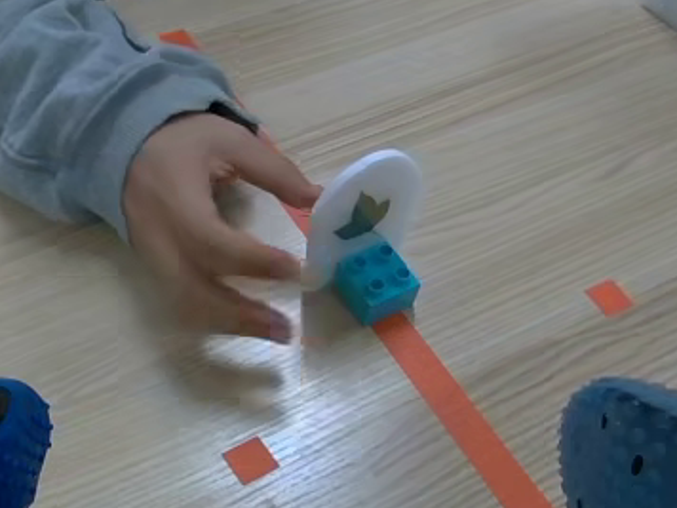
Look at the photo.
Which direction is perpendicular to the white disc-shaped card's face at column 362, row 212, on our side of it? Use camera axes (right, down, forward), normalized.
x=0.54, y=0.68, z=-0.50
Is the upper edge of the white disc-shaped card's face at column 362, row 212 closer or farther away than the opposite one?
Closer
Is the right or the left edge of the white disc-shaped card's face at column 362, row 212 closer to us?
The left edge
